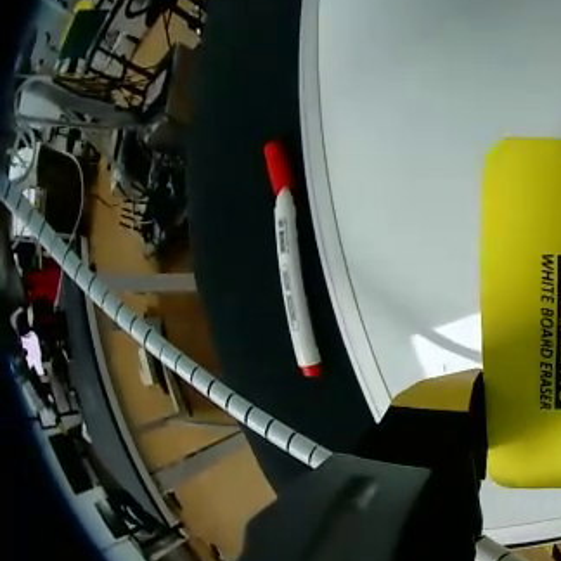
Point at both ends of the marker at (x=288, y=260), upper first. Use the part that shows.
(x=282, y=141) and (x=314, y=377)
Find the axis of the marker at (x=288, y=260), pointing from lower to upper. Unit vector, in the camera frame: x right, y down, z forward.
[-0.14, -0.99, 0.09]
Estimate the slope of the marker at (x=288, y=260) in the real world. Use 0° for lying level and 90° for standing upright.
1 degree
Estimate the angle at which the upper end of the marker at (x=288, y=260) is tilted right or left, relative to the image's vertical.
Left by 8 degrees
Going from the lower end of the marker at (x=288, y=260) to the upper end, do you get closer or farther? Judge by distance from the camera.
Farther
